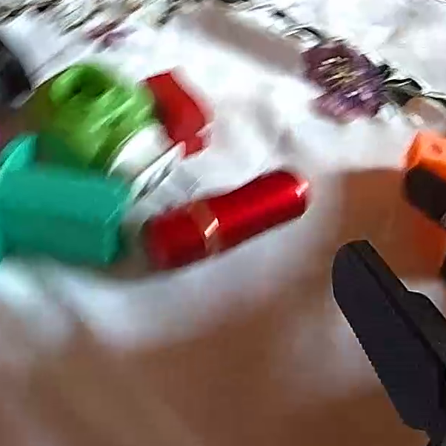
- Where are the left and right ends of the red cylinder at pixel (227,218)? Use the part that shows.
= (145,250) and (308,184)
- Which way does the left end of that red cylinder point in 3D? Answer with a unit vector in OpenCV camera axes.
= (-0.87, 0.35, -0.34)
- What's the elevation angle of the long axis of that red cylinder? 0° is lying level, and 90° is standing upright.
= 2°
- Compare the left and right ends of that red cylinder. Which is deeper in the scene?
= The right end
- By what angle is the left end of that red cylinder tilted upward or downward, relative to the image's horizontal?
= 22° downward
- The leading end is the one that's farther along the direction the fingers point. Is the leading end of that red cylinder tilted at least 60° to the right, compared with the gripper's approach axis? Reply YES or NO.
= YES
